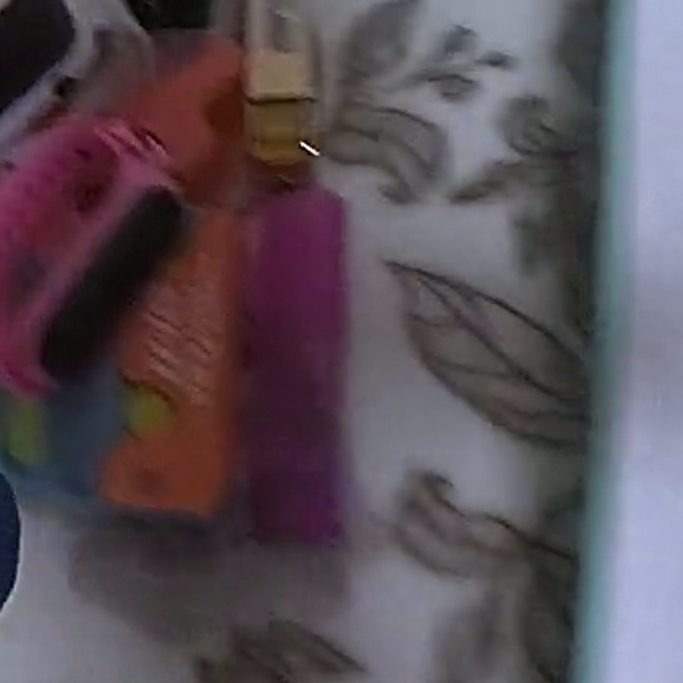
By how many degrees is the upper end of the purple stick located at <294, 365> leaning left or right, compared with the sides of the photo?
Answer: 0 degrees
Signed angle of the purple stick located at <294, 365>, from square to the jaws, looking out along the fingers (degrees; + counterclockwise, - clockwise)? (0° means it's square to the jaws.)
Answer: 4
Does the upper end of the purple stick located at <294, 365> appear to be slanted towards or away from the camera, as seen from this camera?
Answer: away
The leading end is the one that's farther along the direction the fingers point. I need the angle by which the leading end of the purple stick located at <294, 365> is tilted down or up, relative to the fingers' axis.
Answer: up by 46 degrees
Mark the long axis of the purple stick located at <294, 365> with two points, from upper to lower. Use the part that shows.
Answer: <295, 183> and <295, 547>
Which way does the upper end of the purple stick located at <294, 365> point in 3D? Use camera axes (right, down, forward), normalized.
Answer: (-0.01, -0.94, 0.33)
